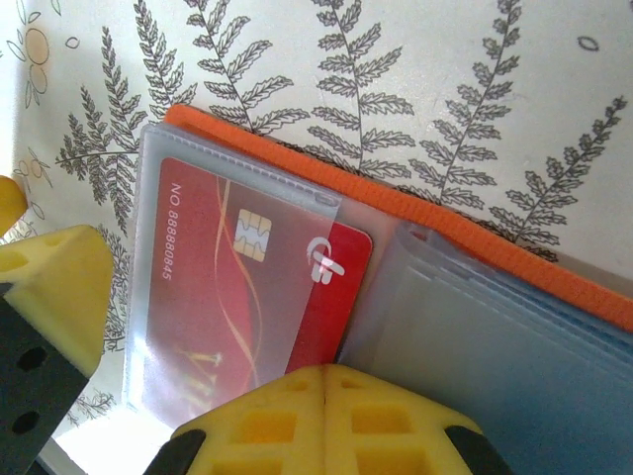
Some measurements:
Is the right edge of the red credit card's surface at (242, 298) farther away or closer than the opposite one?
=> Closer.
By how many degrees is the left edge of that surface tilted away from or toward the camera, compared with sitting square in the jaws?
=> 25 deg away from the camera.
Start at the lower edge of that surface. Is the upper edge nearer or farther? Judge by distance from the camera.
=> Nearer.
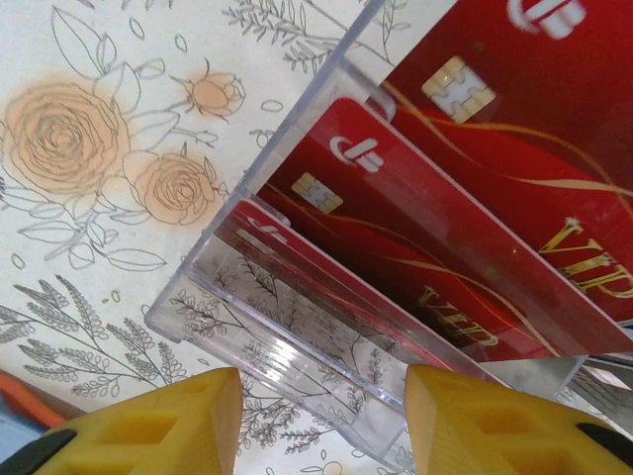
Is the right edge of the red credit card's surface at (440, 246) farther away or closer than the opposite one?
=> Closer.
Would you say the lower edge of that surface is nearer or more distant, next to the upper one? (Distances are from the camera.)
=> More distant.
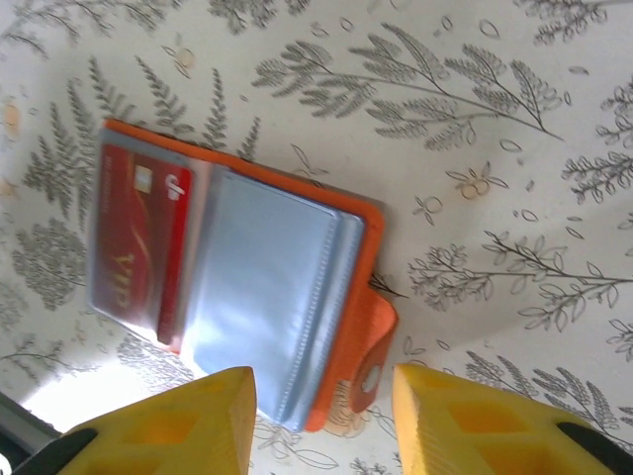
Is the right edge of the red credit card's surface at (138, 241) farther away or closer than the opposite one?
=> Closer.
